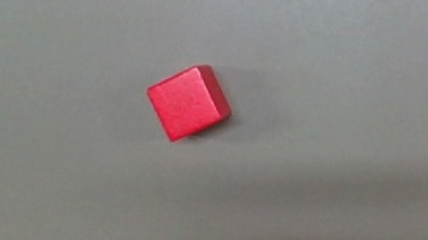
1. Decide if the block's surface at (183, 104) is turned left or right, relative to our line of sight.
Left.
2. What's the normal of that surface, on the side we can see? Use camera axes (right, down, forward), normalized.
[-0.23, 0.10, -0.97]
